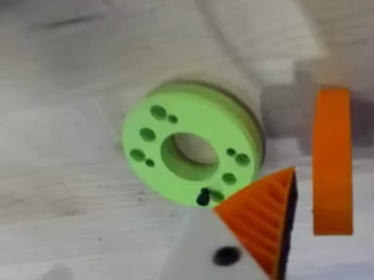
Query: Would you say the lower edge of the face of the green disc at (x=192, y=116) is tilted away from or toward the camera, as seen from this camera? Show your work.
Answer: Normal (right, down, forward): (-0.34, 0.49, -0.80)
Result: away from the camera
